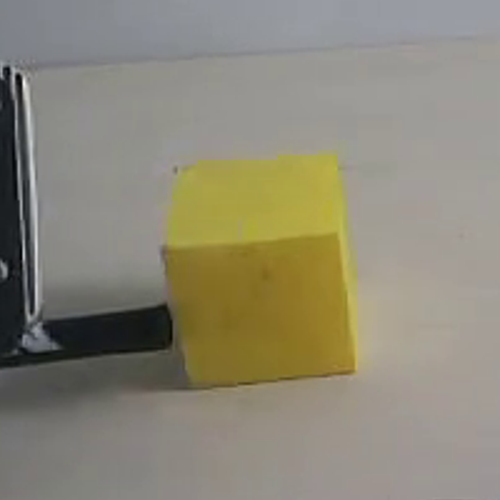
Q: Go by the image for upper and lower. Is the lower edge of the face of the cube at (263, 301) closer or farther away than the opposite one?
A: Farther away
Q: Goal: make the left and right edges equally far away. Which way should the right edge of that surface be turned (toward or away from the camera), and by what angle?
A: Turn it 4 degrees away from the camera
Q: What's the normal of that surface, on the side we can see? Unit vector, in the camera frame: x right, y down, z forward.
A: (-0.07, 0.51, -0.86)
